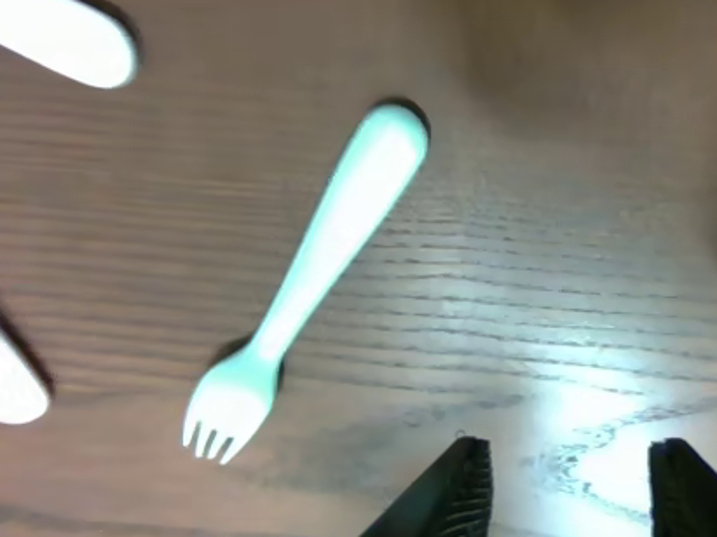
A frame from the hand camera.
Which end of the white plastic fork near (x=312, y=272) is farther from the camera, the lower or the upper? the lower end
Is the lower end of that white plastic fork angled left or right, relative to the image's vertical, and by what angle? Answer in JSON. {"direction": "left", "degrees": 32}
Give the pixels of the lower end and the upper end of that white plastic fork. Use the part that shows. (x=196, y=456) and (x=414, y=113)
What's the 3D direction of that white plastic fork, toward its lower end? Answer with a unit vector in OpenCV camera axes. (-0.49, 0.78, 0.38)
